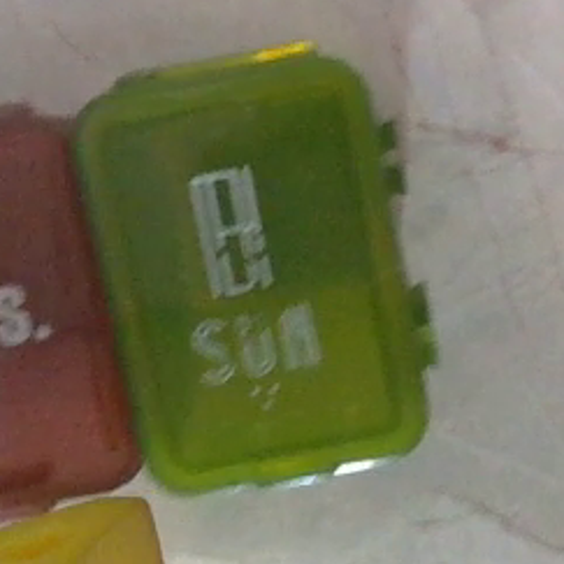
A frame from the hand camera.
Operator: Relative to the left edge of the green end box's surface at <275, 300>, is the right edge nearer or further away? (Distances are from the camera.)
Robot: nearer
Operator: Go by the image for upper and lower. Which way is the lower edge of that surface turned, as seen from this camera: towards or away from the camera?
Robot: away
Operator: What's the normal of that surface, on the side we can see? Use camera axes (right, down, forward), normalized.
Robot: (-0.13, 0.23, -0.96)
